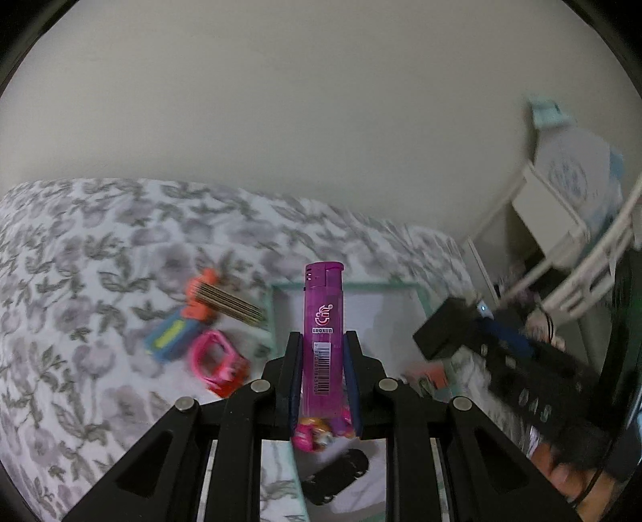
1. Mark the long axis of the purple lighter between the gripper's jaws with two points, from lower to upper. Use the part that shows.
(320, 418) and (326, 261)
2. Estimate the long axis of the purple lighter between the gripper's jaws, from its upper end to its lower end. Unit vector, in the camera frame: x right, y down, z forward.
[-0.04, 0.93, -0.36]
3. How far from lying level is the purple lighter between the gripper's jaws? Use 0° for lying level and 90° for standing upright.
19°
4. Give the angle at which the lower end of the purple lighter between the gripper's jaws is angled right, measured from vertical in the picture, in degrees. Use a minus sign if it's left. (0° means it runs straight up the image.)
-2
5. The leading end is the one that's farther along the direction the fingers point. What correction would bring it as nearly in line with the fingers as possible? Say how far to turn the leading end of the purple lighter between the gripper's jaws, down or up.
Turn it 57° down
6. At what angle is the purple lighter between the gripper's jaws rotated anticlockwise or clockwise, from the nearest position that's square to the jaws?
3° clockwise
